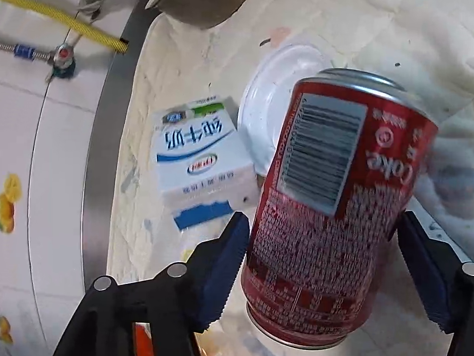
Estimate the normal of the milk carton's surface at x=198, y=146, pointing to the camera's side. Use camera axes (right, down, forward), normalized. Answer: x=-0.15, y=-0.71, z=-0.69
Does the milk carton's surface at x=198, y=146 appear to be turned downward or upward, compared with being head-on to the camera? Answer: Up
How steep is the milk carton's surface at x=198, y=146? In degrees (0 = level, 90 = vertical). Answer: 53°
